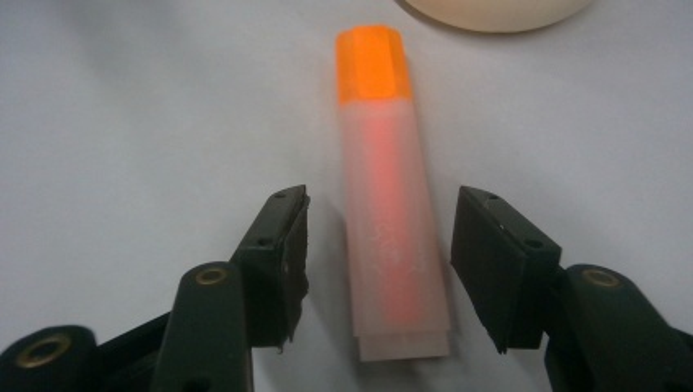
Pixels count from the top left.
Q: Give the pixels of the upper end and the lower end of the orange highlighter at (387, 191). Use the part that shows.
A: (366, 25) and (407, 358)
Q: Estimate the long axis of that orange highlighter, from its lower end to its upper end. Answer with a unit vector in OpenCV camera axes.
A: (-0.07, -0.93, 0.37)
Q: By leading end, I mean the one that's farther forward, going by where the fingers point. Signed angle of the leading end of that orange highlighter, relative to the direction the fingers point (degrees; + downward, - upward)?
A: -50
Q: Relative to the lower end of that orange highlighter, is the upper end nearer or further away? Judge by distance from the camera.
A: Further away
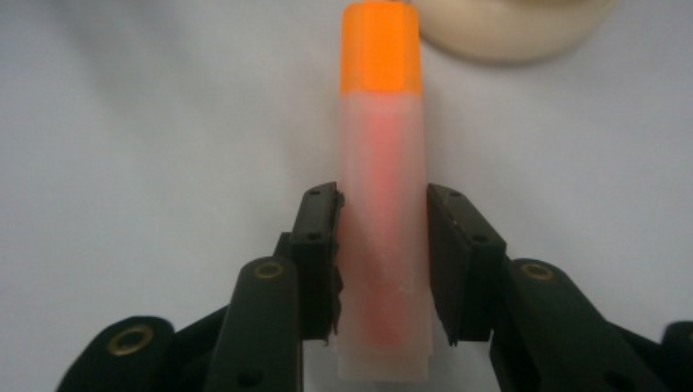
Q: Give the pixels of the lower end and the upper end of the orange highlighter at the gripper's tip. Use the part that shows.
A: (388, 381) and (376, 2)
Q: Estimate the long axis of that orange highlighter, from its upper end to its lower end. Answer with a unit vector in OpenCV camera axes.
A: (0.00, 0.97, -0.26)
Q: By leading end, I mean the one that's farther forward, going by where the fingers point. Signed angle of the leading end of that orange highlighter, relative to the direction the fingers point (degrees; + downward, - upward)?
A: -57
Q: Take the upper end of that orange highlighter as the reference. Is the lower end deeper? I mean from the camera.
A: No
